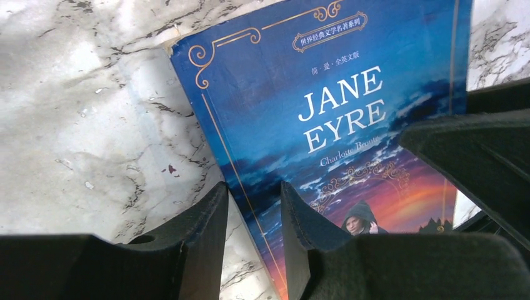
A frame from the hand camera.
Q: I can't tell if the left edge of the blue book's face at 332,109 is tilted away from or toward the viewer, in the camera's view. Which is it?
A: Toward.
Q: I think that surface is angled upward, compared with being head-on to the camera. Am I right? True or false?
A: False.
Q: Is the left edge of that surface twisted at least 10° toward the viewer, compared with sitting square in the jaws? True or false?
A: True.
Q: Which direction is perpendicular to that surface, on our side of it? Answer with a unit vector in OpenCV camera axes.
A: [0.32, 0.39, -0.86]
